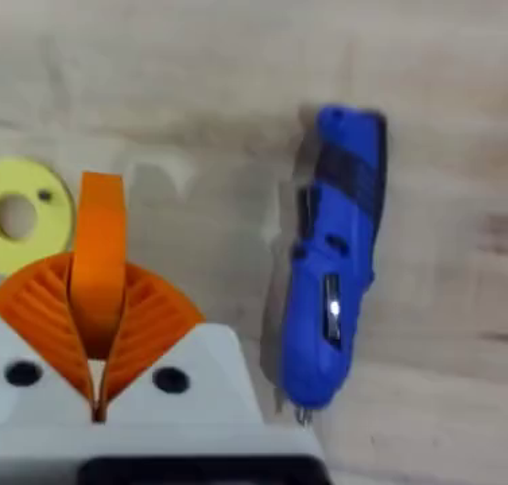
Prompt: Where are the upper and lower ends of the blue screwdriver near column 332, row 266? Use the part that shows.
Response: column 358, row 106 and column 306, row 424

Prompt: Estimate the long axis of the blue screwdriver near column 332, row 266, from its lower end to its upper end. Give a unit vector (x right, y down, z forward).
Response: x=0.15, y=-0.99, z=-0.02

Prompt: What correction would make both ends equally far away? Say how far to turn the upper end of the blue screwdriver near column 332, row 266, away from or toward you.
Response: Turn it away from me by 3°

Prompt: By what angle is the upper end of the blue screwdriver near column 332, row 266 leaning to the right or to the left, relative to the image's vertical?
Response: To the right by 9°

